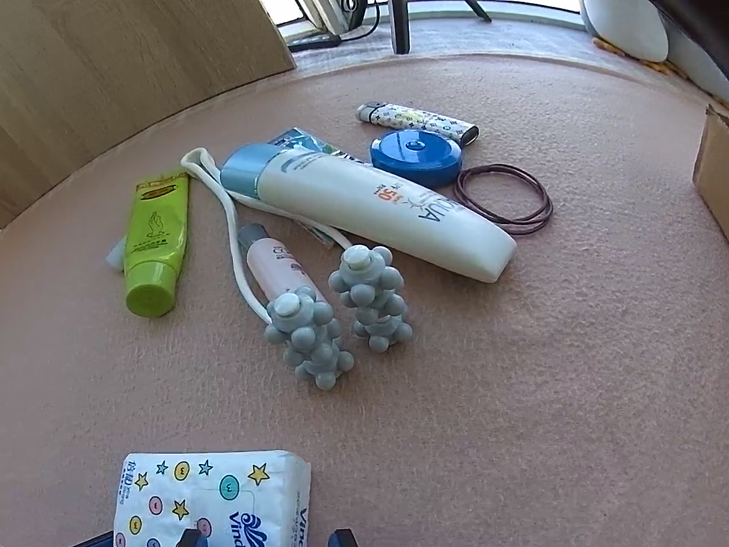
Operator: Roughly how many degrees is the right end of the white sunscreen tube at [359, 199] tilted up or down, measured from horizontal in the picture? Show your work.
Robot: Ends: right [509, 264]; left [200, 161]
Result: Down by 18 degrees.
